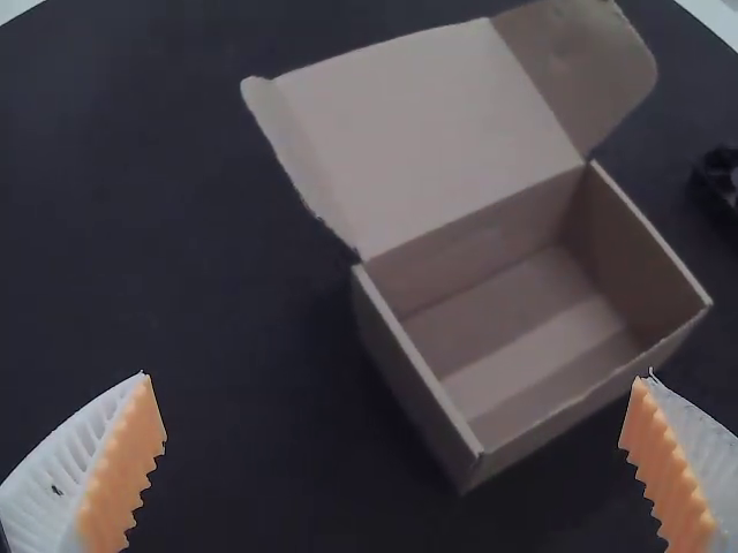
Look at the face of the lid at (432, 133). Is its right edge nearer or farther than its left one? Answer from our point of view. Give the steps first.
Normal (right, down, forward): x=0.08, y=-0.24, z=-0.97
Result: farther
